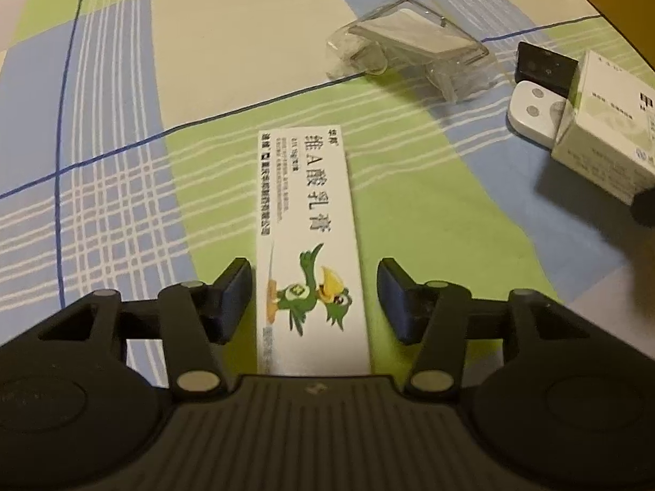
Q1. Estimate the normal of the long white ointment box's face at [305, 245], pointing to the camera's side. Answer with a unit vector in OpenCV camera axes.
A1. x=-0.02, y=-0.40, z=-0.92

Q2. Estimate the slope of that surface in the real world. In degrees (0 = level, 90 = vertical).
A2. 2 deg.

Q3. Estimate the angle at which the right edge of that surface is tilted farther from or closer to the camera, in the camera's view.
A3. Closer by 4 deg.

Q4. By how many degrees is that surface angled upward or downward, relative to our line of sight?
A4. Up by 23 deg.

